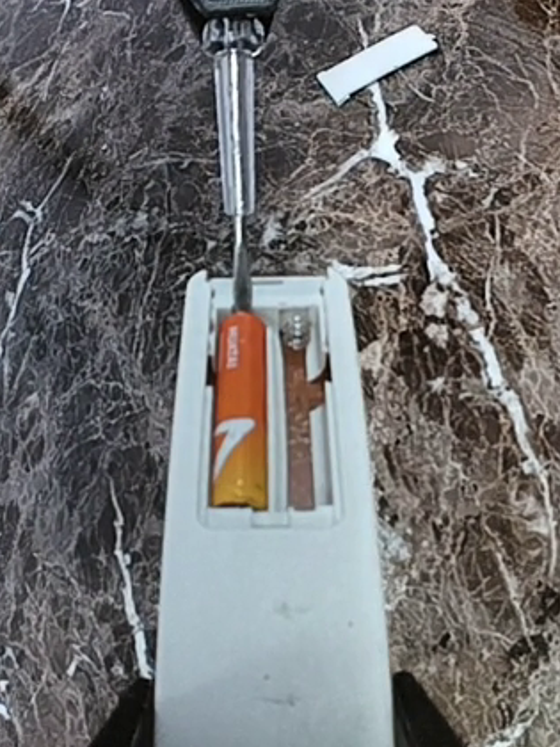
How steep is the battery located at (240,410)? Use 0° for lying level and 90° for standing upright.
12 deg
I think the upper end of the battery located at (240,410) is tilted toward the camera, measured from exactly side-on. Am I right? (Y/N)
N
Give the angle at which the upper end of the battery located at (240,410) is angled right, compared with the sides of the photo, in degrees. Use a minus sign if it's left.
0
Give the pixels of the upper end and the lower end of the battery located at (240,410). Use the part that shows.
(240,312) and (241,509)
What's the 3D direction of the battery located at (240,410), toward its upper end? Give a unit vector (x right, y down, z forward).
x=-0.04, y=-0.82, z=0.57
